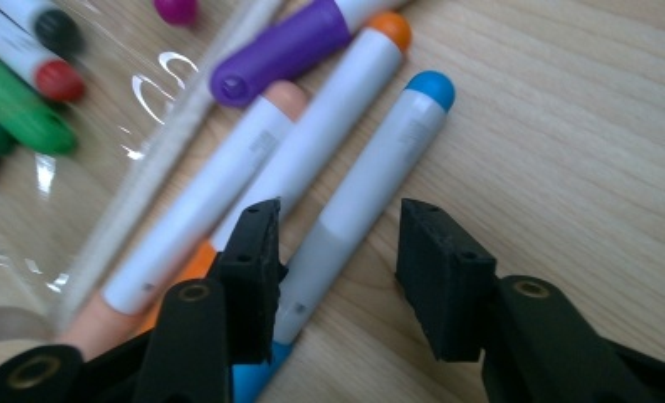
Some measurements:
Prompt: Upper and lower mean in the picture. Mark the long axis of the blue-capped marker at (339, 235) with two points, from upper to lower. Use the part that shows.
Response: (439, 72) and (237, 401)

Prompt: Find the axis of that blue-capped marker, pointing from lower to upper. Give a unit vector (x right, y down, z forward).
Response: [0.52, -0.85, -0.06]

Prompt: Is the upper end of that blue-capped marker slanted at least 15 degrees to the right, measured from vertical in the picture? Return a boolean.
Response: True

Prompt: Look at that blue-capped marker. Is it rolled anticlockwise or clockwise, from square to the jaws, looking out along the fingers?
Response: Clockwise

